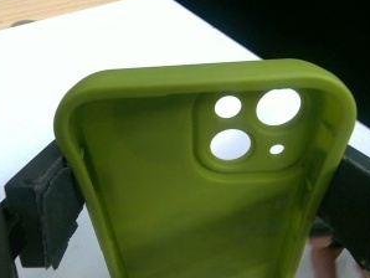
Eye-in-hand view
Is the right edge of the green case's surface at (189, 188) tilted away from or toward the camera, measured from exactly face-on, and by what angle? Away from the camera by 6°
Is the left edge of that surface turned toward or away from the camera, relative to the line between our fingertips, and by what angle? Toward the camera by 1°
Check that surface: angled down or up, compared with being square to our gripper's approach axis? Down
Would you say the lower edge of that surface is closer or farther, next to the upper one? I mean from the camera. Farther
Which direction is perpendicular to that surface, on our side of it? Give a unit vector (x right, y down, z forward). [0.06, 0.53, -0.84]
